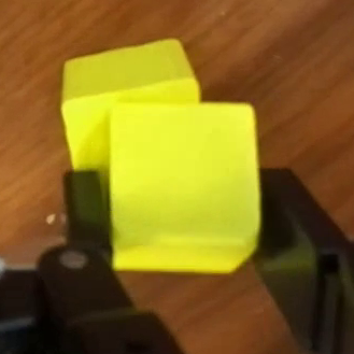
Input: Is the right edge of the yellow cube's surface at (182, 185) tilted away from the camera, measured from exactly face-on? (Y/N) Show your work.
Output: Normal (right, down, forward): x=0.15, y=-0.25, z=-0.96
Result: Y
